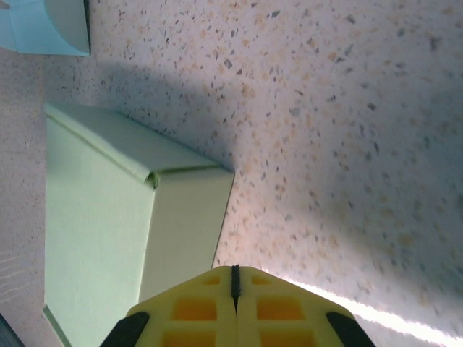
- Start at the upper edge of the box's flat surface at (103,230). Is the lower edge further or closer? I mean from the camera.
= Further.
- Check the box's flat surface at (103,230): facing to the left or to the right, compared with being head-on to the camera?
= Left.
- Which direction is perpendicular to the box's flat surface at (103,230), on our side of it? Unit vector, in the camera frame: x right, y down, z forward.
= (-0.61, 0.12, -0.78)
